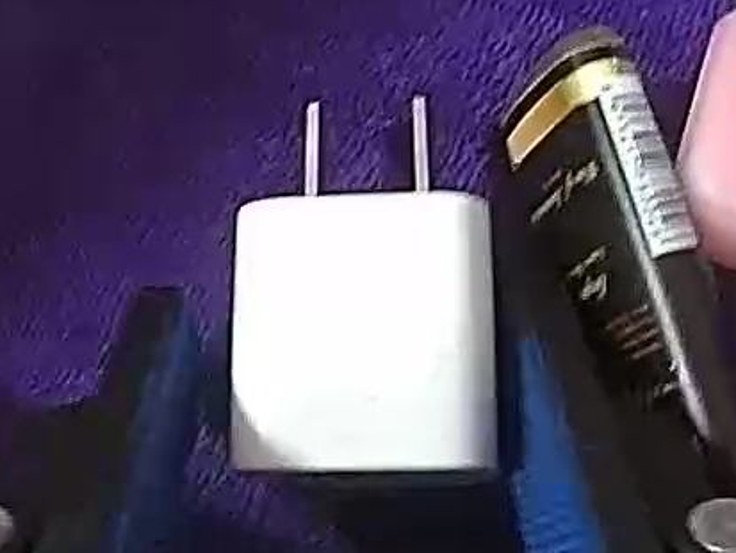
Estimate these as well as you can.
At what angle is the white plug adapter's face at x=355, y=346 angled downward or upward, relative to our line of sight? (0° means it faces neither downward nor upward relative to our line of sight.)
upward by 12°
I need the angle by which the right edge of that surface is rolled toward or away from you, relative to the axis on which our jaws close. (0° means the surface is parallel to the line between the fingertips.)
toward me by 8°
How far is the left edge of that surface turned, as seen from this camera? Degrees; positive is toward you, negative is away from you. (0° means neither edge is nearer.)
-7
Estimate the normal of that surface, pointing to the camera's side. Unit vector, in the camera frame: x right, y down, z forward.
x=-0.12, y=-0.27, z=-0.96
